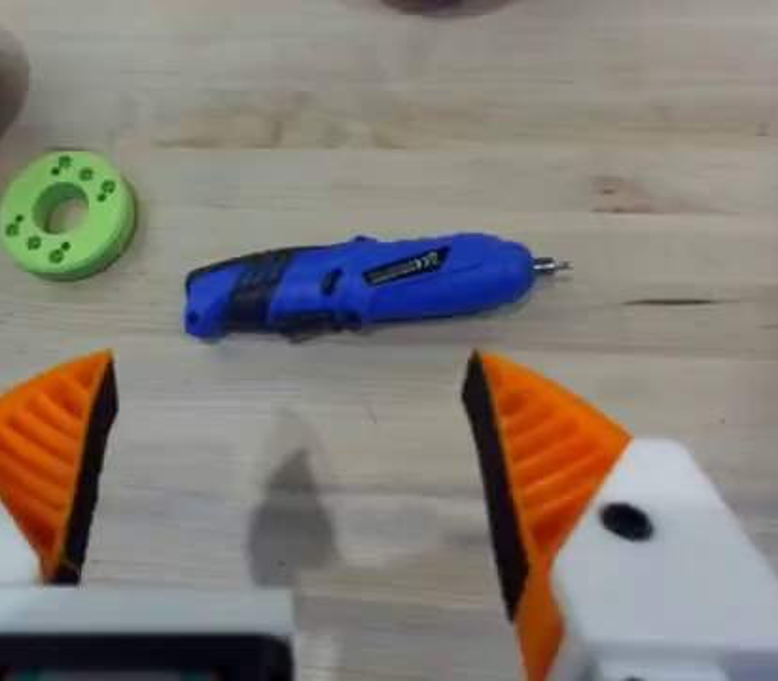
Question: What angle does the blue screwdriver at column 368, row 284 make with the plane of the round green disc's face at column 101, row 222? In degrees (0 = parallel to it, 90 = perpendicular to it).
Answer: 2 deg.

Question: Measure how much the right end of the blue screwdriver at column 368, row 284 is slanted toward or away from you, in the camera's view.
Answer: 0 deg.

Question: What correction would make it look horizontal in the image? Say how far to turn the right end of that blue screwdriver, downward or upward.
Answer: Turn it 5 deg down.

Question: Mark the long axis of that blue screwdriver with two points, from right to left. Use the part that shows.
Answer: column 568, row 265 and column 182, row 302

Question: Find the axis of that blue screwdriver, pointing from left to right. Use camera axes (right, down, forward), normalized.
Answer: (1.00, -0.08, 0.02)

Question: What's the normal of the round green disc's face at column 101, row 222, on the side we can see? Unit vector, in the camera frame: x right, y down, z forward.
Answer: (0.03, -0.29, -0.96)

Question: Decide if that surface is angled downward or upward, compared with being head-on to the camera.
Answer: Up.

